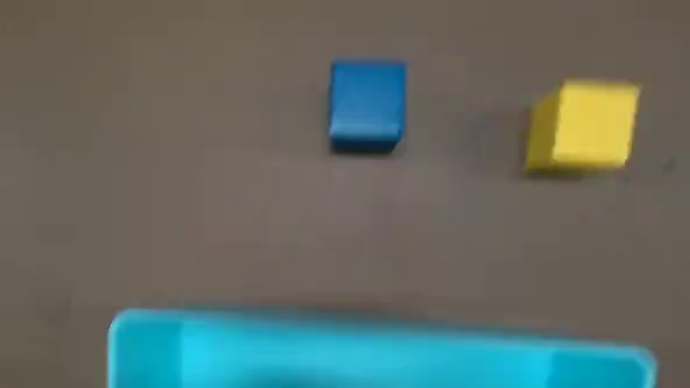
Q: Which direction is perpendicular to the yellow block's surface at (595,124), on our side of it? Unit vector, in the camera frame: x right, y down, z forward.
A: (0.00, -0.10, -1.00)
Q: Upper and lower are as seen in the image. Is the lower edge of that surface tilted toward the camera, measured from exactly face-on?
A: yes
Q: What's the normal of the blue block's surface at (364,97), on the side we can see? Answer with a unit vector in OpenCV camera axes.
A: (0.00, -0.08, -1.00)
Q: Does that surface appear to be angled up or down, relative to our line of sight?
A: up
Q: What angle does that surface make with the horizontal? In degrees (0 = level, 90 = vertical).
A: 2°
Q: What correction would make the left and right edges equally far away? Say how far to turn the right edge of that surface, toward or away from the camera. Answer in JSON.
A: {"turn": "toward", "degrees": 2}
